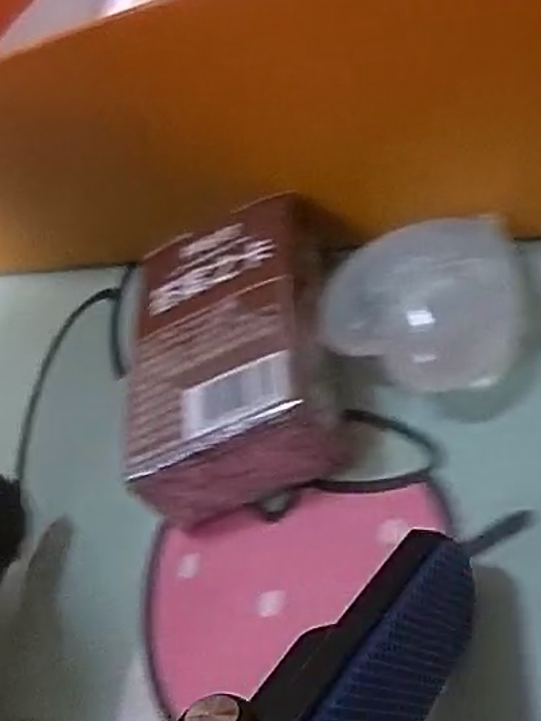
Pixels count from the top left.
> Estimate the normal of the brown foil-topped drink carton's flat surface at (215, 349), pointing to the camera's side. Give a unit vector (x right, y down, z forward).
x=-0.51, y=-0.54, z=-0.67
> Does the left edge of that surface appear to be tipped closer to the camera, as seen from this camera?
No
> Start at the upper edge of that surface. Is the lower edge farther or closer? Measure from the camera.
Closer
